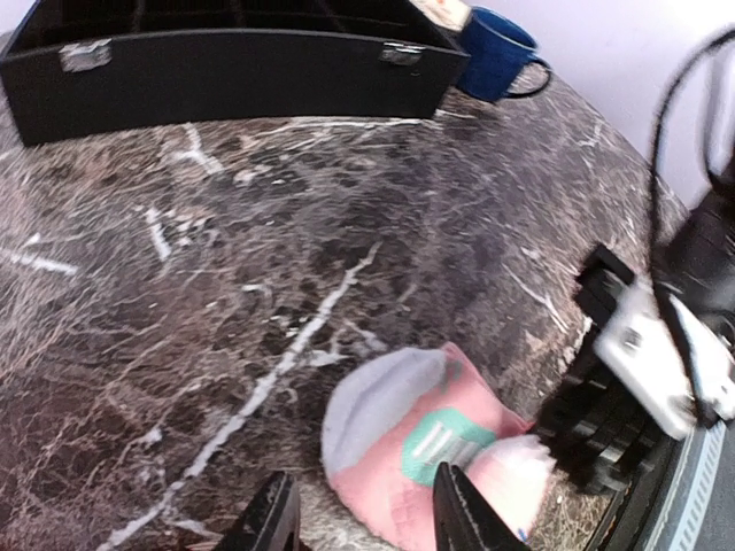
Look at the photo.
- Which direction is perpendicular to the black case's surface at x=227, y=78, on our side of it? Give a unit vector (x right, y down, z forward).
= (0.34, 0.86, -0.37)
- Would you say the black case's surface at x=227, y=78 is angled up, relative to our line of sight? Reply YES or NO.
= NO
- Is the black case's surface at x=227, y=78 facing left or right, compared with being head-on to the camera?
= Right
